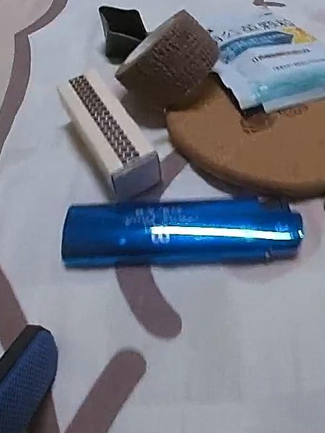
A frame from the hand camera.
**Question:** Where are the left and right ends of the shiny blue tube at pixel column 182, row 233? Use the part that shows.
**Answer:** column 61, row 236 and column 303, row 229

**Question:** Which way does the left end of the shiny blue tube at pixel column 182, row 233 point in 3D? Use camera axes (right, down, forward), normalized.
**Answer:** x=-1.00, y=0.03, z=0.07

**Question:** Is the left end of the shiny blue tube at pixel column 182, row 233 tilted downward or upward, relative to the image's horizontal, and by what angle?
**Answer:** 2 degrees down

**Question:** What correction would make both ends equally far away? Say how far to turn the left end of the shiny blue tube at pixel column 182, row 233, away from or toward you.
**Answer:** turn it 1 degree toward me

